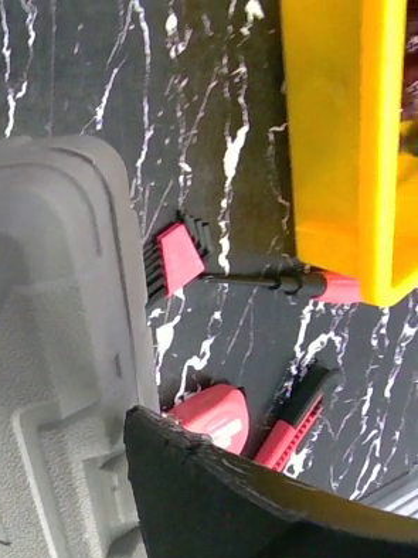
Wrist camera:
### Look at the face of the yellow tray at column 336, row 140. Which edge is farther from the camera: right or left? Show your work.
Normal (right, down, forward): x=-0.78, y=0.42, z=-0.46
Result: left

